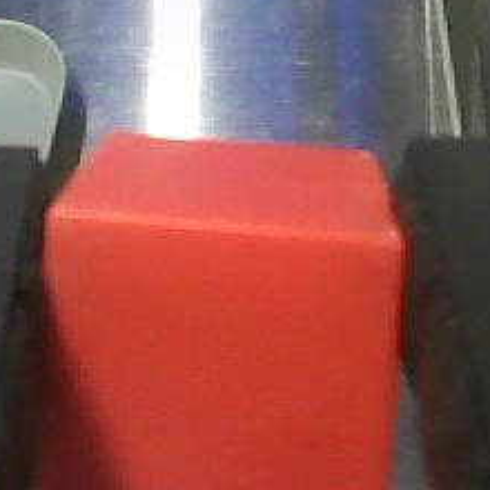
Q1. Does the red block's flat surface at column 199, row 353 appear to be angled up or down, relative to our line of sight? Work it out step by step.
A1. Normal (right, down, forward): x=0.00, y=0.39, z=-0.92
Result: Down

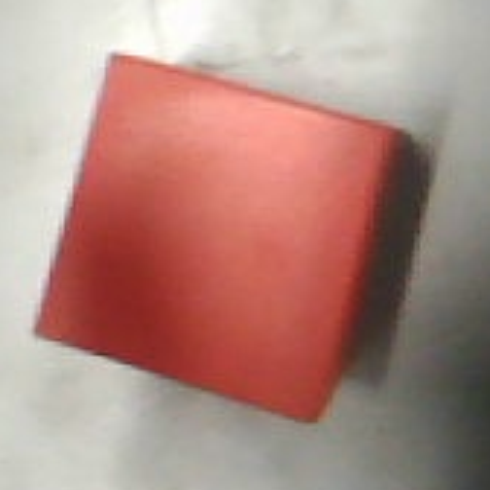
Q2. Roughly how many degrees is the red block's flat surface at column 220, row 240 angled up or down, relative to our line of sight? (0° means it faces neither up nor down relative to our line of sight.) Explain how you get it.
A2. Normal (right, down, forward): x=-0.18, y=0.05, z=-0.98
Result: Down by 3°

